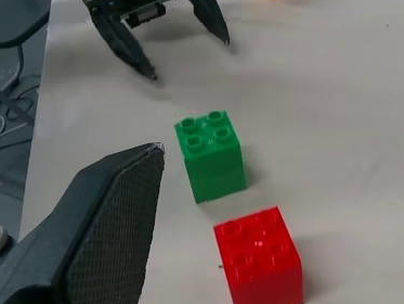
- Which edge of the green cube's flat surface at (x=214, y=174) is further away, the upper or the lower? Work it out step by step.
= Normal (right, down, forward): (0.23, 0.67, -0.71)
Result: lower
